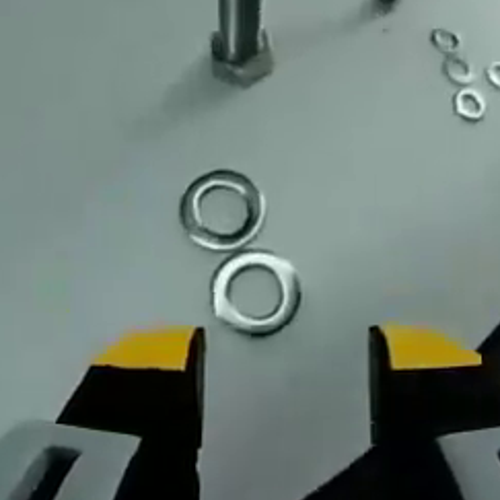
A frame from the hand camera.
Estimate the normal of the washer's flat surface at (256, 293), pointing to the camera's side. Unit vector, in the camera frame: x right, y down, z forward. x=0.01, y=-0.19, z=-0.98
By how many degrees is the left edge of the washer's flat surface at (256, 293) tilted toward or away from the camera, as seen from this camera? 2 degrees toward the camera
